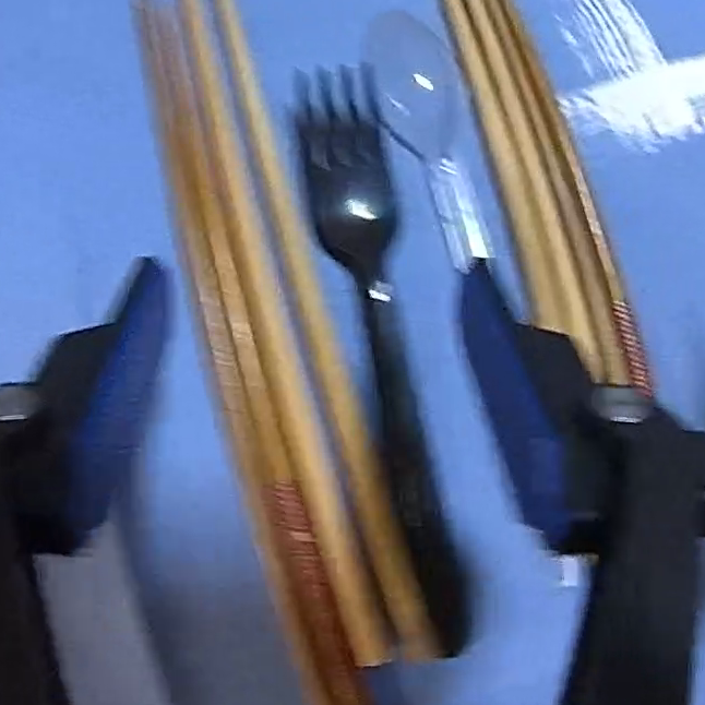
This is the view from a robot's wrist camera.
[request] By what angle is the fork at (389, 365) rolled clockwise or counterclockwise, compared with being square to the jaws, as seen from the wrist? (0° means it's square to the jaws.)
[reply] 15 deg counterclockwise.
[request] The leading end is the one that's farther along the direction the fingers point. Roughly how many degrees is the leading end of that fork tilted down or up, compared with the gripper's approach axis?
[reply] 50 deg up.
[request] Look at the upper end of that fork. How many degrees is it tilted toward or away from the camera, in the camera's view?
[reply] 1 deg away.
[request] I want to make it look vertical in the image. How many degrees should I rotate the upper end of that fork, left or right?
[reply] Turn it 13 deg right.
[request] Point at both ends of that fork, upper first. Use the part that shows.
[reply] (320, 69) and (454, 655)
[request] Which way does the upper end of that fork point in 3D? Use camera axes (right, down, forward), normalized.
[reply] [-0.21, -0.98, 0.05]
